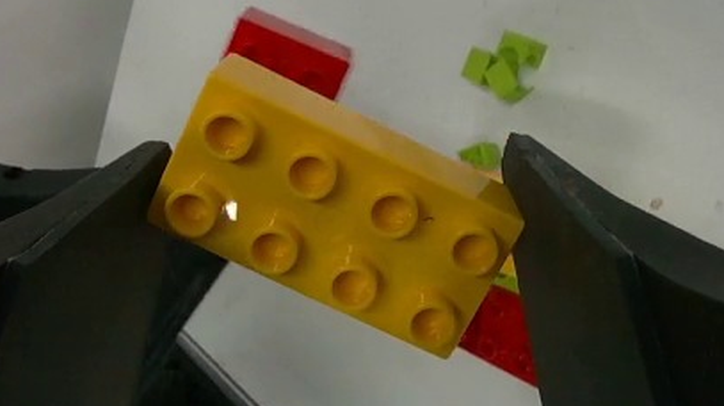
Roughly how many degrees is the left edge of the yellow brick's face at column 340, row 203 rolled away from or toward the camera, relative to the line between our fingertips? Away from the camera by 3°
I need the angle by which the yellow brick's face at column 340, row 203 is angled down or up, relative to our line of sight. Down by 20°
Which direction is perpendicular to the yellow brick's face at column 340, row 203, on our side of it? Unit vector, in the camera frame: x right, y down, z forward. x=-0.06, y=0.34, z=-0.94
